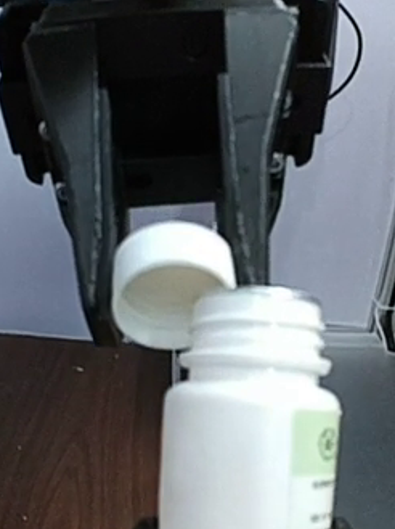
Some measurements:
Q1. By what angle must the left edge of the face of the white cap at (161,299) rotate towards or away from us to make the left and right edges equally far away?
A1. turn it away from us by 3 degrees

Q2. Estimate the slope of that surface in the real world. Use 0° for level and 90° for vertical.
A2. 71 degrees

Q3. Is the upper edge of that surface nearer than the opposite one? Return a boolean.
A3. true

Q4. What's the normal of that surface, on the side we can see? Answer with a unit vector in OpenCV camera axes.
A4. x=0.08, y=0.66, z=-0.75

